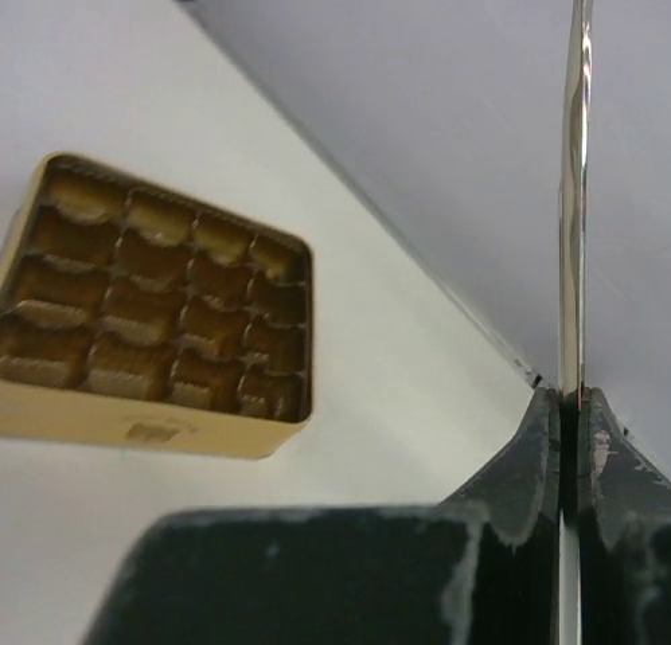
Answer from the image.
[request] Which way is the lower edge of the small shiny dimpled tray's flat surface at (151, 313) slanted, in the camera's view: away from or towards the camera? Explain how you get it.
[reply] Normal (right, down, forward): [0.47, -0.50, -0.73]
Result: Towards the camera
